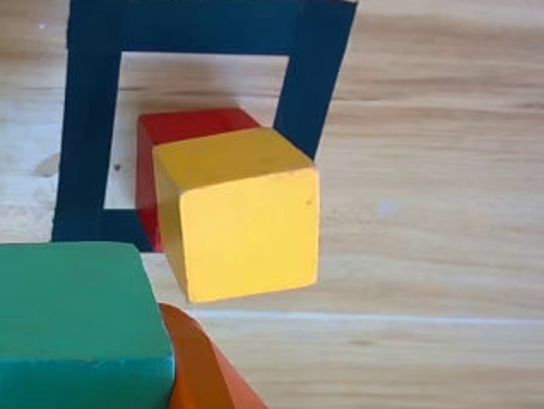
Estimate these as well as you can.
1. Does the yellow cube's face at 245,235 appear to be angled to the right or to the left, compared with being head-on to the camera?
to the right
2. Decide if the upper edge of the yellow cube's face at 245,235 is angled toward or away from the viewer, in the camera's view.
toward the viewer
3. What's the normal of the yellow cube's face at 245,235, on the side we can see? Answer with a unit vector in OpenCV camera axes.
(0.33, 0.38, -0.87)
